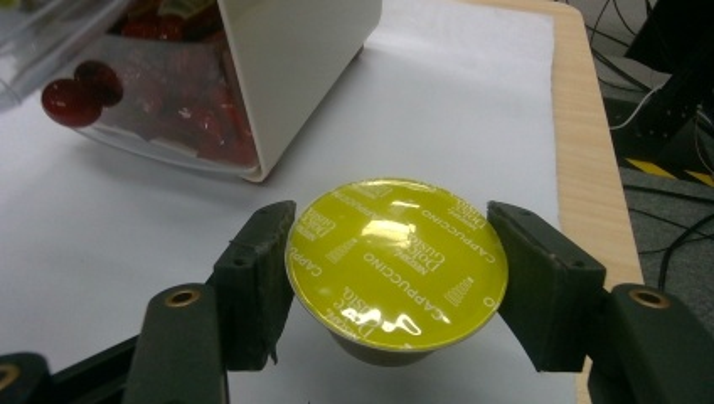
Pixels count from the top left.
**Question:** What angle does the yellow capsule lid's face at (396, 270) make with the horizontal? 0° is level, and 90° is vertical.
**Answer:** 5 degrees

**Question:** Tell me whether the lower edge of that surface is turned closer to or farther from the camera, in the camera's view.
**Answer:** closer to the camera

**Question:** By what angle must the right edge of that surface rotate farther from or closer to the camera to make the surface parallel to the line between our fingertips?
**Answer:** turn it closer to the camera by 1 degree

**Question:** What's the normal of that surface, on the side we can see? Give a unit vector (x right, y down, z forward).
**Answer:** x=0.02, y=-0.68, z=-0.73

